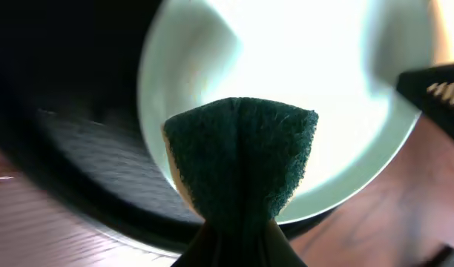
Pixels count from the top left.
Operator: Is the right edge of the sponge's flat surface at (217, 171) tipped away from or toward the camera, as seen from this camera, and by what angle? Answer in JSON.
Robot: {"direction": "toward", "degrees": 6}
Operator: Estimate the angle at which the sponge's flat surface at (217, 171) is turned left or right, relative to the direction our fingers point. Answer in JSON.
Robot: {"direction": "left", "degrees": 1}
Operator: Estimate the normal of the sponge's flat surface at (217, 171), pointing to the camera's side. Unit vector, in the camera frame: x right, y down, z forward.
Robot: [-0.06, -0.17, -0.98]
